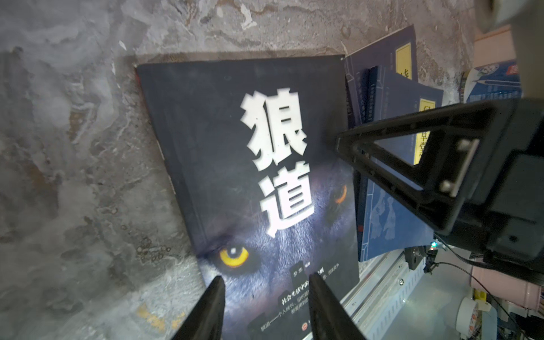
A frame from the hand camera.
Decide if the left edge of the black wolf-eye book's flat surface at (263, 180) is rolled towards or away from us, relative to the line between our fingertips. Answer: Towards.
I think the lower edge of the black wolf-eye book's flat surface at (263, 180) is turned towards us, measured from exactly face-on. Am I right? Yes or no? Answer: No.
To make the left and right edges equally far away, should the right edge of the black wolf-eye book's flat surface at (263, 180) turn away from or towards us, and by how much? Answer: Turn it 29° towards us.
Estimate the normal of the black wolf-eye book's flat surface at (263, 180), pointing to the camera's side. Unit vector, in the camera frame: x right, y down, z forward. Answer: (0.51, 0.08, -0.86)
